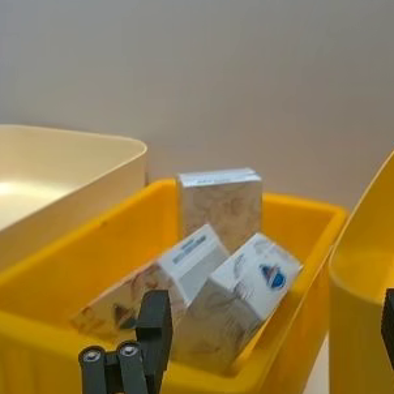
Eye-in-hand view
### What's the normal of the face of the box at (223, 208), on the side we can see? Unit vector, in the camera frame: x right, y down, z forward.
x=0.22, y=0.30, z=-0.93

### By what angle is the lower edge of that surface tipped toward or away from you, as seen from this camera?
19 degrees away

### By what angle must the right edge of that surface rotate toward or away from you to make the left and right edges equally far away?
Turn it 16 degrees toward me

